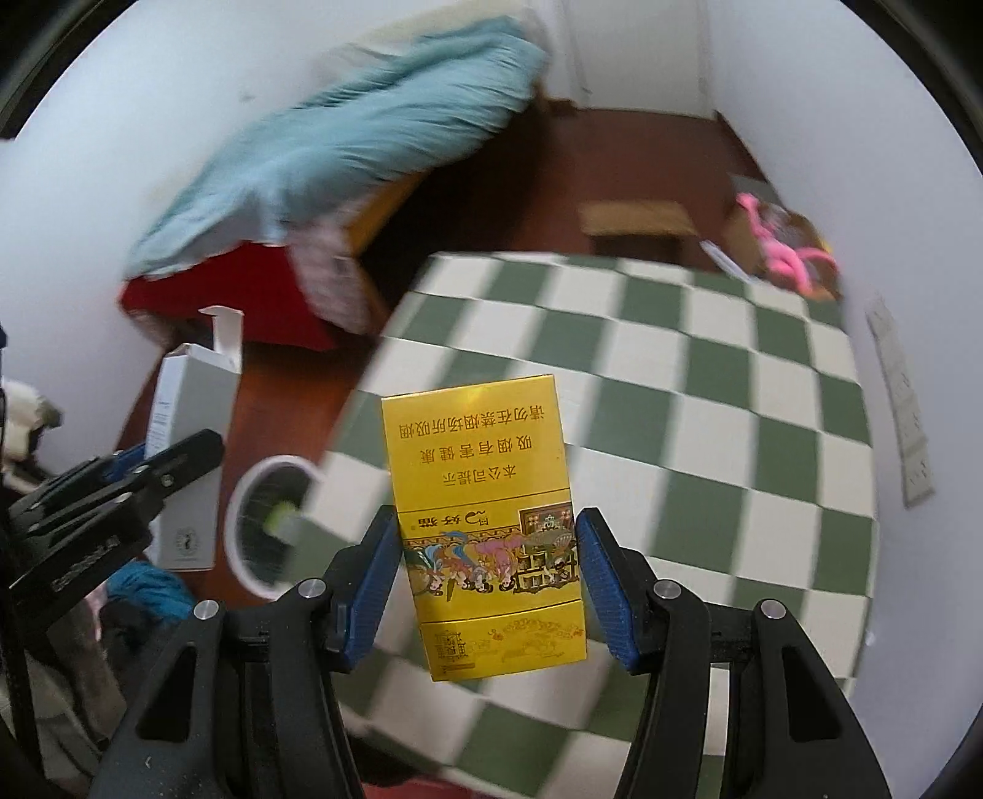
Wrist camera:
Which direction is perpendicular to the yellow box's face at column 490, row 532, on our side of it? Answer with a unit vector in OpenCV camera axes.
[0.02, -0.12, -0.99]
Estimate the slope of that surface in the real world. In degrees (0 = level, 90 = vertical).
28 deg
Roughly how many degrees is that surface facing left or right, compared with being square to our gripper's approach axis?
1 deg right
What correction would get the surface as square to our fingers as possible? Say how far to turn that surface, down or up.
Turn it 19 deg down
